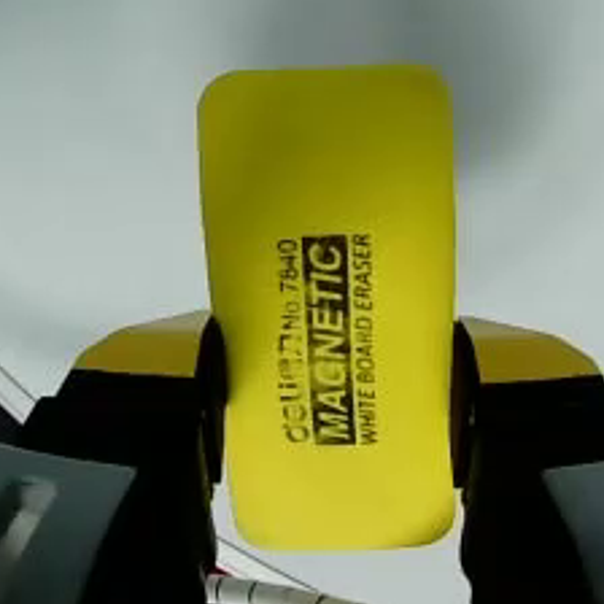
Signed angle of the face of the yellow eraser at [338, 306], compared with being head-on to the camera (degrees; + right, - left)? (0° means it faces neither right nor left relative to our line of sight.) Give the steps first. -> Normal (right, down, forward): x=-0.08, y=0.26, z=-0.96
Result: -1
